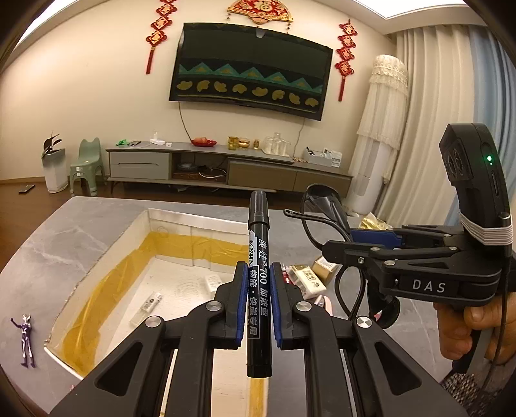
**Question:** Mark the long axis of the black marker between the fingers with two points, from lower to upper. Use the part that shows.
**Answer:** [259, 377] and [257, 191]

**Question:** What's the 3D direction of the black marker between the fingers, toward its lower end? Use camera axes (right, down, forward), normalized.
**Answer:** [0.01, 0.76, -0.65]

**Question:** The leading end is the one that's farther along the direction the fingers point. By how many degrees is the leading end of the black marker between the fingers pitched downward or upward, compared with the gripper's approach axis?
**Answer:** 36° upward

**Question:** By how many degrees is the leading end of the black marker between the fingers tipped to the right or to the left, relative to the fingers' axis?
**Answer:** 0°

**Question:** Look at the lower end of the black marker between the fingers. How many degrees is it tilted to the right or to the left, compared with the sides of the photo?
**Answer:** 1° to the right

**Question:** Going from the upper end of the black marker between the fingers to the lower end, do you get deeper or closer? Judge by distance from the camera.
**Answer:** Closer

